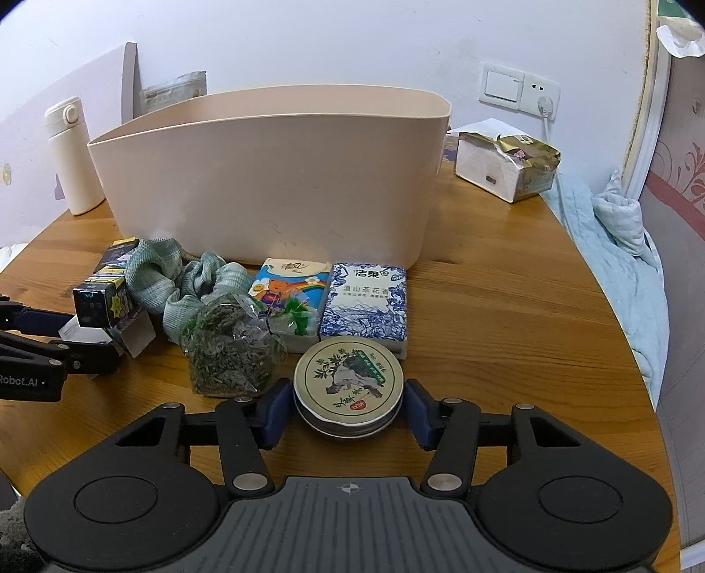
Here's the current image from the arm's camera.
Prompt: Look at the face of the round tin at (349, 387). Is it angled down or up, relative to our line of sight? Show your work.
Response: Normal (right, down, forward): x=-0.02, y=-0.73, z=-0.69
Result: up

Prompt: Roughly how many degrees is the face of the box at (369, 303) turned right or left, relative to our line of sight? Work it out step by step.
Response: Normal (right, down, forward): x=0.03, y=-0.75, z=-0.66
Result: right by 5°

